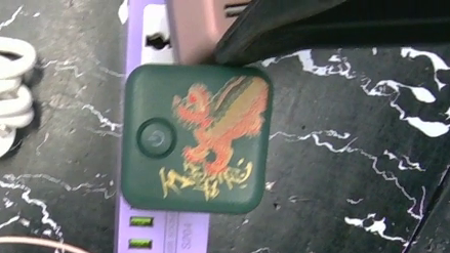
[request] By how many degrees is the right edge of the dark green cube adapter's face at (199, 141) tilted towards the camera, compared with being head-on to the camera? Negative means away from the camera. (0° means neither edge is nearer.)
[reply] -9
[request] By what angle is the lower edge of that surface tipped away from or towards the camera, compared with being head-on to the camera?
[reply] 2 degrees towards.
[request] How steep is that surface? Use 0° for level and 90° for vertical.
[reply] 4 degrees.
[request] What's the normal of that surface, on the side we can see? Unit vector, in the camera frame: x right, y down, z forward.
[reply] x=0.21, y=-0.06, z=-0.98
